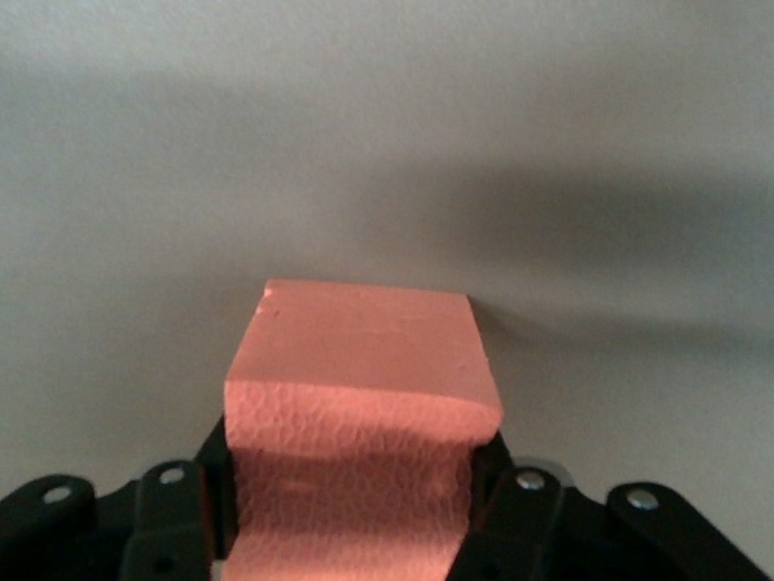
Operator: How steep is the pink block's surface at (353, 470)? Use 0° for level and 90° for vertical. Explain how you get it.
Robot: Normal (right, down, forward): [0.01, 0.34, -0.94]
Up: [0.01, 0.36, -0.93]
Result: 1 degree
